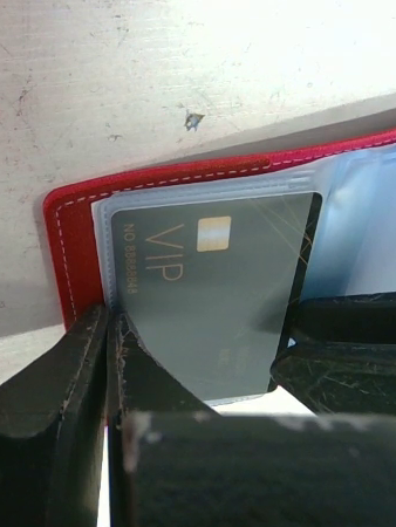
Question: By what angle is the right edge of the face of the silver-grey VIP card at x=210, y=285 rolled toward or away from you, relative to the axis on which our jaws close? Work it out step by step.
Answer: Normal (right, down, forward): (0.33, 0.54, -0.77)
Line between the fingertips: (0.99, 0.01, 0.13)
Result: 13 degrees away from me

